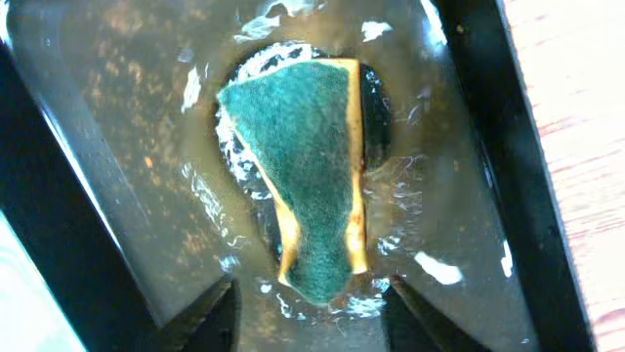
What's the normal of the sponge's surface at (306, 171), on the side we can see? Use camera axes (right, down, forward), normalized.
(-0.01, 0.22, -0.97)
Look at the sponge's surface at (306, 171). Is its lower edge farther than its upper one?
yes
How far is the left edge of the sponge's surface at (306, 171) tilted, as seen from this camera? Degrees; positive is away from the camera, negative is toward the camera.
2
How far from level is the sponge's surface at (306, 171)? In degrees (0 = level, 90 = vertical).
6°
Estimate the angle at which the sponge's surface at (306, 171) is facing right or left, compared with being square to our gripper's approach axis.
left by 1°
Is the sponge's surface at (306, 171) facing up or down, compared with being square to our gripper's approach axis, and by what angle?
up by 12°
